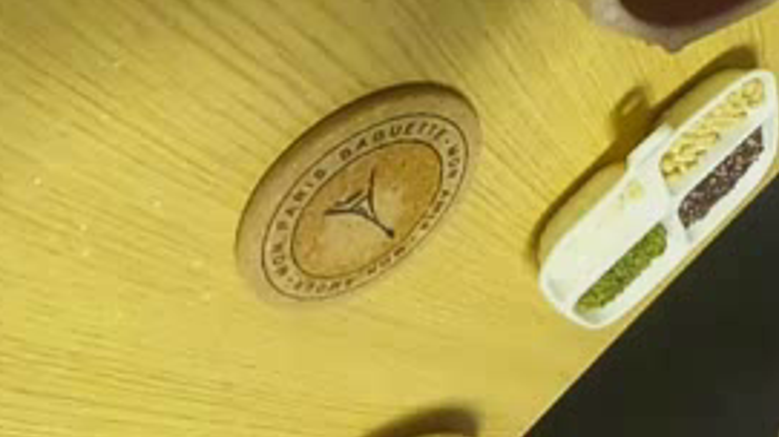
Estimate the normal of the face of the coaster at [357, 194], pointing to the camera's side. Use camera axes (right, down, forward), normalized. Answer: [0.59, 0.56, -0.58]
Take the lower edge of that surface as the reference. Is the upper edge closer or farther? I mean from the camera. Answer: Closer.
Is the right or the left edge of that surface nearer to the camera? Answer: Left.
